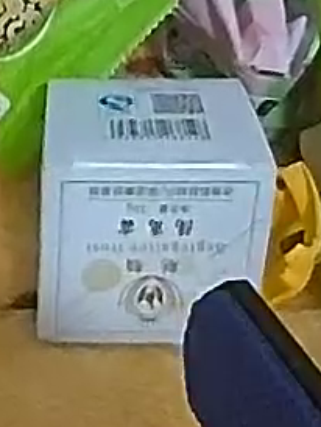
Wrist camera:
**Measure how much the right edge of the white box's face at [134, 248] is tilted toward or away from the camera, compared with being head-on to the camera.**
4° away

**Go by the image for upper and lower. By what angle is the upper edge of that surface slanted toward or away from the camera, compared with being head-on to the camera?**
30° toward

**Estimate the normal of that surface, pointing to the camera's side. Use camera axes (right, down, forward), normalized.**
x=0.09, y=0.47, z=-0.88

